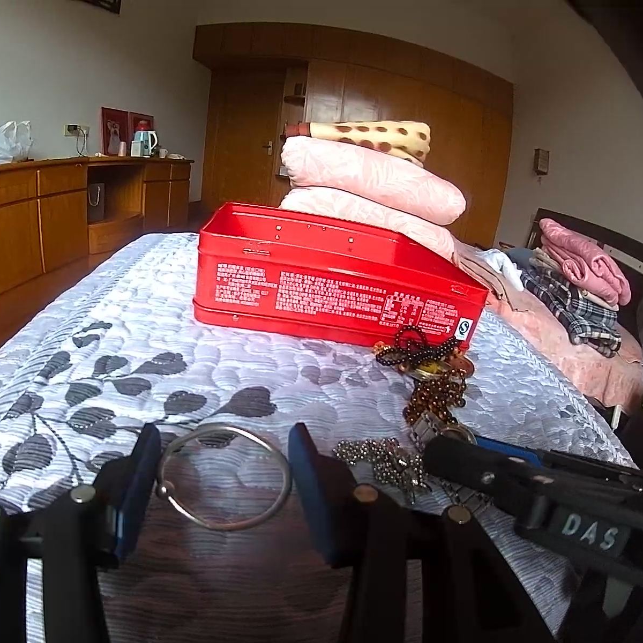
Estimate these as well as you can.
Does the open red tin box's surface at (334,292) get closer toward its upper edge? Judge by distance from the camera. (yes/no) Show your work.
Normal (right, down, forward): (0.16, 0.44, -0.89)
Result: yes
